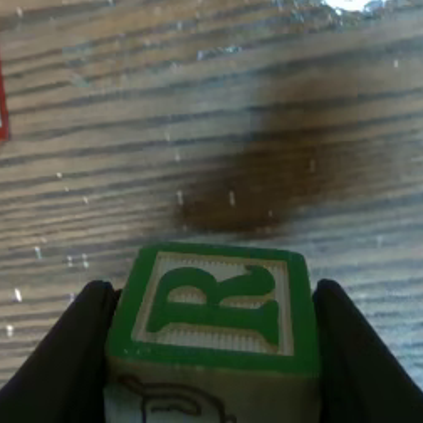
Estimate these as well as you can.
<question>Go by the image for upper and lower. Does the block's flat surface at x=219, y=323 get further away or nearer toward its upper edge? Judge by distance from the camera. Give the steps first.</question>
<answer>Normal (right, down, forward): x=0.05, y=-0.80, z=-0.60
Result: further away</answer>
